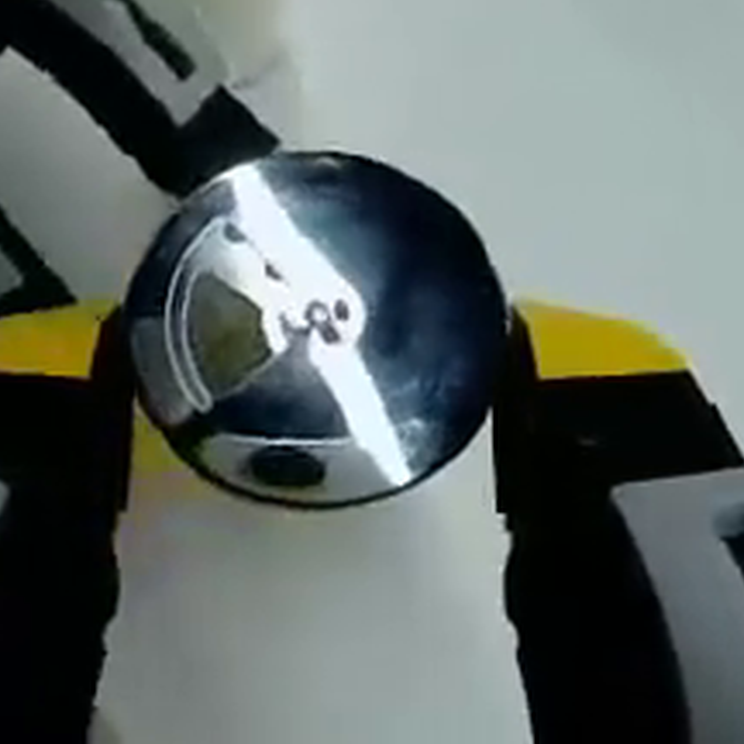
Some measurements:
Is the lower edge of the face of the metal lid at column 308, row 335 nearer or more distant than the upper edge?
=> Nearer.
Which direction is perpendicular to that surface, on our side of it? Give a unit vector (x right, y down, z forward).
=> x=0.12, y=-0.15, z=-0.98
